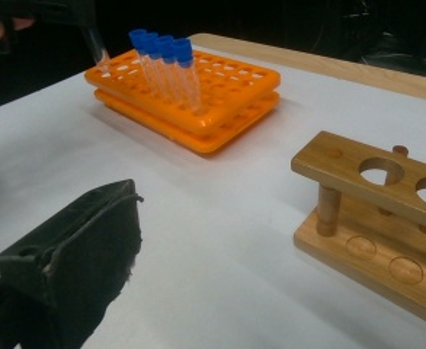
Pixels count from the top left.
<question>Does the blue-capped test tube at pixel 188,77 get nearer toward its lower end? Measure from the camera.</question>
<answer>Nope.</answer>
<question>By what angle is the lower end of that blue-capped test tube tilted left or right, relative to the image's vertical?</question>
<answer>Right by 11°.</answer>
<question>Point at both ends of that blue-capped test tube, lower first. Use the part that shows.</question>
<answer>195,112 and 180,38</answer>
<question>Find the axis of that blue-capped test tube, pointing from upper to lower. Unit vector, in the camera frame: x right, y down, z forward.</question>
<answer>(0.12, 0.66, 0.74)</answer>
